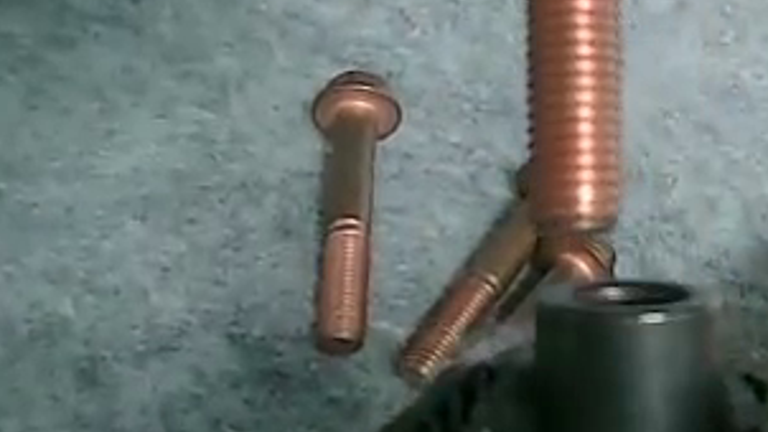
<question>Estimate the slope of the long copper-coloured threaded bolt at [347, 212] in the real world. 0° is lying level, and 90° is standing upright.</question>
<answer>3 degrees</answer>
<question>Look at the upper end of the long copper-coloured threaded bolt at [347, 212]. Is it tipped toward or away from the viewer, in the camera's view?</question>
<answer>Away from the viewer</answer>
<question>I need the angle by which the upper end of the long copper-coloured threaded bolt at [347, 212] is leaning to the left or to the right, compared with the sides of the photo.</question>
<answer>To the right by 4 degrees</answer>
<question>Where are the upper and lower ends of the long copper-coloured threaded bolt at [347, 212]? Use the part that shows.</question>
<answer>[356, 71] and [338, 354]</answer>
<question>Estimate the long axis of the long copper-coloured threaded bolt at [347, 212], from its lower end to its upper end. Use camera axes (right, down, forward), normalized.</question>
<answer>x=0.02, y=-0.74, z=0.68</answer>
